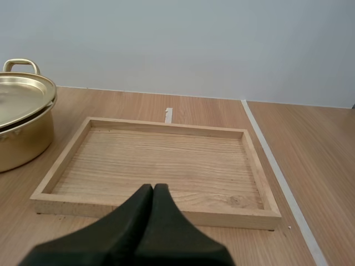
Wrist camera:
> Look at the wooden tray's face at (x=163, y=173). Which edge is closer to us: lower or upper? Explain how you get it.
Normal (right, down, forward): x=0.07, y=-0.80, z=-0.59
Result: Lower.
